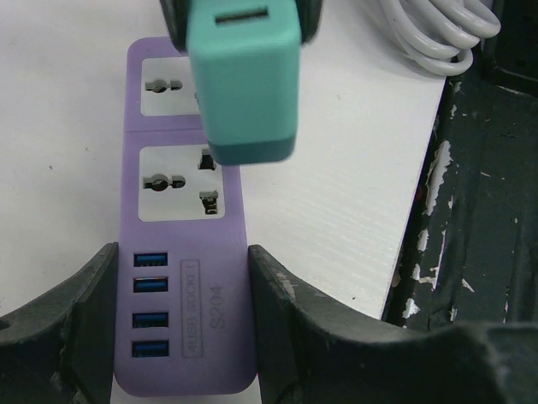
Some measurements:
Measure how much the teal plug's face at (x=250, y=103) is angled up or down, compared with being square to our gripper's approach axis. 9° down
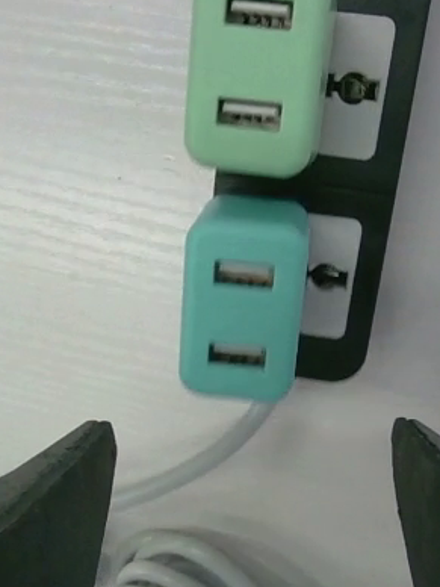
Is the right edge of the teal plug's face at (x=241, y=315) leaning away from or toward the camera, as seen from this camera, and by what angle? 7° toward the camera
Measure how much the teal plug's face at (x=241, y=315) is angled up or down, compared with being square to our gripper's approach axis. 30° up
